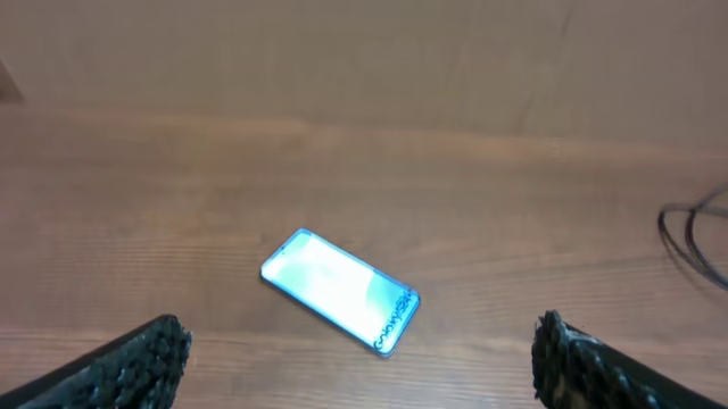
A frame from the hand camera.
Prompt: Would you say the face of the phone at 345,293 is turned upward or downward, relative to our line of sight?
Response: Up

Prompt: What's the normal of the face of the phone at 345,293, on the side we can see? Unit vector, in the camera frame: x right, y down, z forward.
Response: (0.06, -0.70, -0.71)

